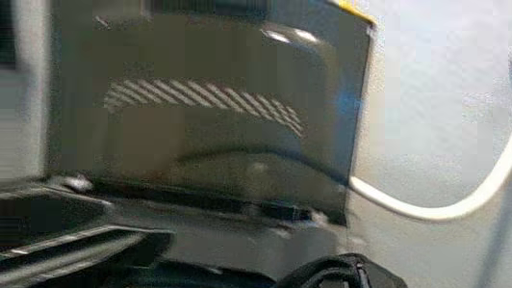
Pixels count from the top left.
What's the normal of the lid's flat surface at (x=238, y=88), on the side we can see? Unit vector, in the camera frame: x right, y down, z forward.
x=-0.20, y=0.01, z=-0.98
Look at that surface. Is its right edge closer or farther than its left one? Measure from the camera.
closer
